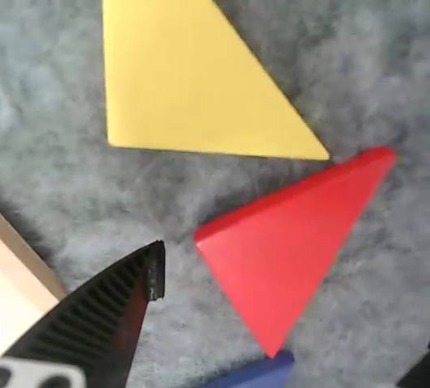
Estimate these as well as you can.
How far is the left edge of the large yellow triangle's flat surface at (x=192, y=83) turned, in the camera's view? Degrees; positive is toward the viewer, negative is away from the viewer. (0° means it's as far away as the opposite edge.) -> 0
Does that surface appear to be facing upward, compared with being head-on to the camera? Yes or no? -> No
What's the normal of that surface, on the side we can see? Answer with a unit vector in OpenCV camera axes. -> x=0.06, y=0.43, z=-0.90
